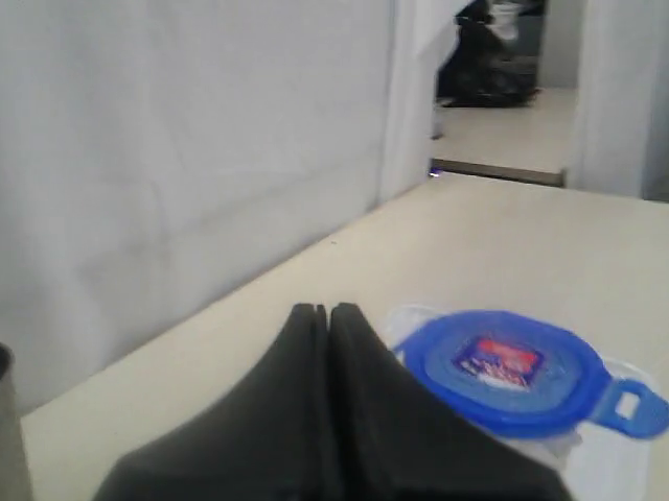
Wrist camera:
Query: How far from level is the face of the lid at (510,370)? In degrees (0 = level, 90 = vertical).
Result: 2°
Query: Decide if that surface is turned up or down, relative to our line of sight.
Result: Up
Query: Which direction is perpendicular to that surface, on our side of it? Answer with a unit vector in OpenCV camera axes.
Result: (-0.08, -0.92, -0.39)
